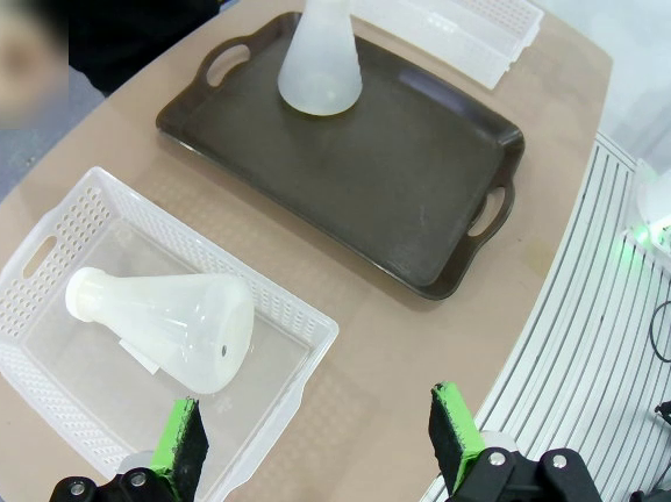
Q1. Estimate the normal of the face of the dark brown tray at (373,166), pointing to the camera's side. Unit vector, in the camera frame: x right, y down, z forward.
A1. x=0.11, y=-0.39, z=-0.92

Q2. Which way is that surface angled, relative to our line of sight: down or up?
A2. up

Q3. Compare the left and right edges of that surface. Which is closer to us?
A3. left

